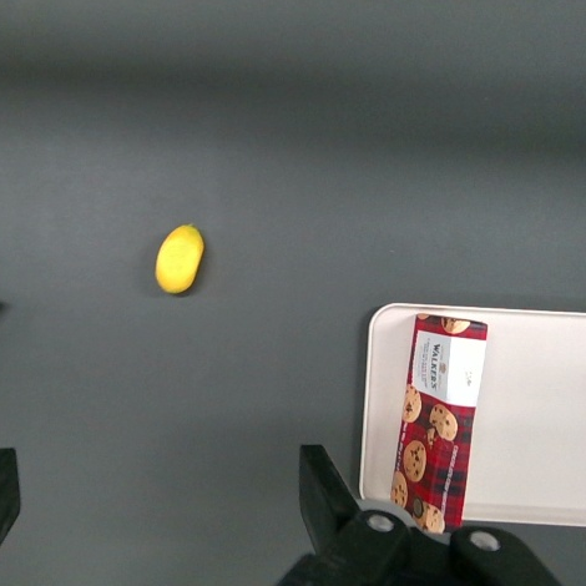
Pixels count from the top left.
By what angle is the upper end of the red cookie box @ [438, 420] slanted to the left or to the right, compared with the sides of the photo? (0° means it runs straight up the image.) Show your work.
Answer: Ends: upper [453, 318]; lower [422, 528]
Result: 8 degrees right
